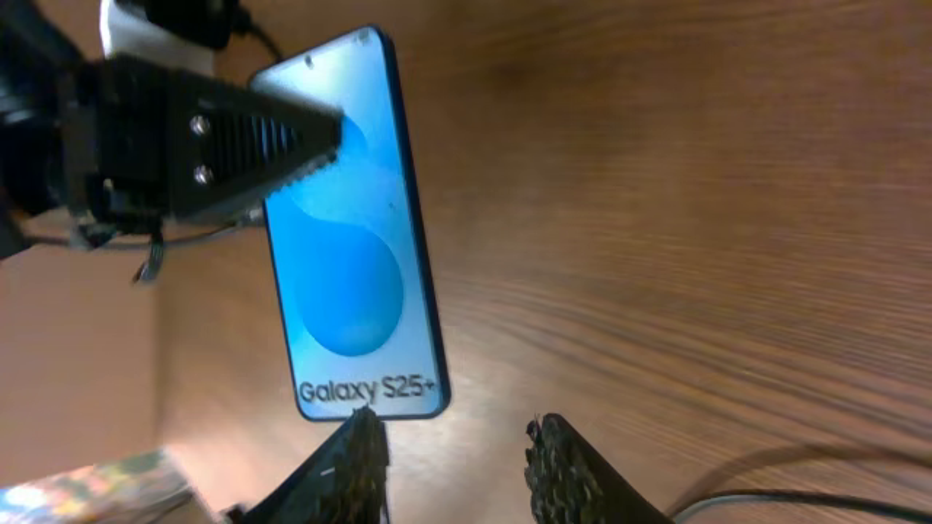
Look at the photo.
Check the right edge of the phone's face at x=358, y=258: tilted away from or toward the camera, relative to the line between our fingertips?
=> toward
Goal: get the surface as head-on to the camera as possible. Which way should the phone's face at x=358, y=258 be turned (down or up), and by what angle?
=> turn it up by 3°
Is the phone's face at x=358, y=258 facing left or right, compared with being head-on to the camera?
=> left
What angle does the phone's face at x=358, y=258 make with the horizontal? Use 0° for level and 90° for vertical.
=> 21°
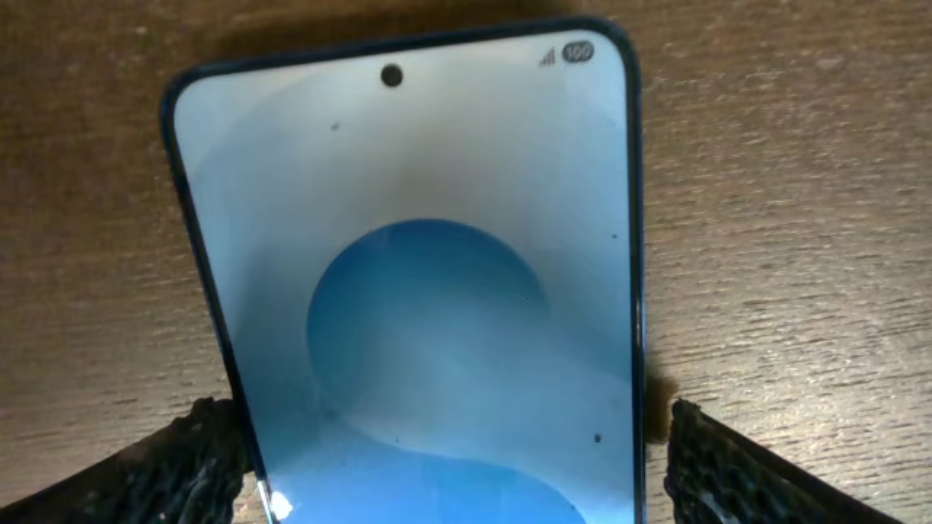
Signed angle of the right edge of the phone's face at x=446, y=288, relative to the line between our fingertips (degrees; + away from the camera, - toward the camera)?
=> -1
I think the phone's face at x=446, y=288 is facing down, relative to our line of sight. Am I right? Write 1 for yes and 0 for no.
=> 1
